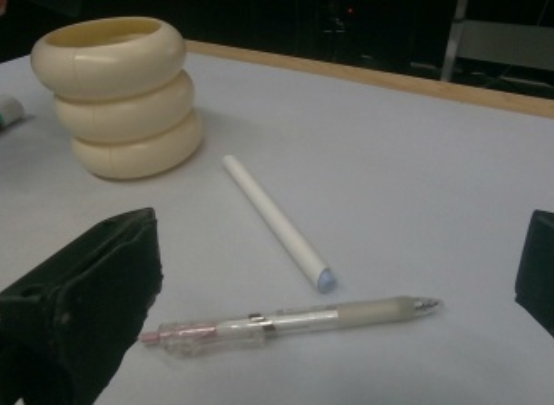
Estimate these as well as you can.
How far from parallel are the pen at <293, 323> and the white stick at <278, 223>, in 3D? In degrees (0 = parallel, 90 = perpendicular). 66 degrees
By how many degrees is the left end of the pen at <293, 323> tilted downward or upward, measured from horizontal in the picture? 8 degrees downward
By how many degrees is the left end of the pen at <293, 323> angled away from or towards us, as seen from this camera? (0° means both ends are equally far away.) 0 degrees
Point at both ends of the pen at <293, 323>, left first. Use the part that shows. <139, 345> and <441, 301>
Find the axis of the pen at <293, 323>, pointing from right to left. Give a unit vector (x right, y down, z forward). x=-0.99, y=0.13, z=0.01
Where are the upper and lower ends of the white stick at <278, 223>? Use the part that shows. <224, 157> and <332, 288>
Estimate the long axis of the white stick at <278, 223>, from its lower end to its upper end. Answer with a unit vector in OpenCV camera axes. x=-0.46, y=-0.53, z=0.71
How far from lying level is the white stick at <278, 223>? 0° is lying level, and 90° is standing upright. 0 degrees
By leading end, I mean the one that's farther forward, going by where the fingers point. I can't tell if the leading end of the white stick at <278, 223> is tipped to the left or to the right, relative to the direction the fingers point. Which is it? to the left
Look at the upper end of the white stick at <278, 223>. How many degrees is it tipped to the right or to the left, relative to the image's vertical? 39 degrees to the left
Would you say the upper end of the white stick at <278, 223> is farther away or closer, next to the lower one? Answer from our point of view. farther away
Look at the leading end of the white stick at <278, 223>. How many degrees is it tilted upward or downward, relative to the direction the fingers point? 20 degrees upward
